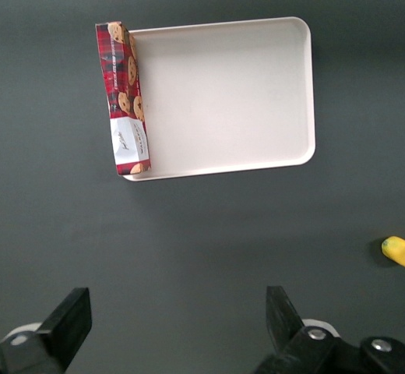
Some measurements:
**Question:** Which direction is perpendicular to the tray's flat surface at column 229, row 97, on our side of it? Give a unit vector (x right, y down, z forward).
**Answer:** x=0.05, y=0.14, z=-0.99

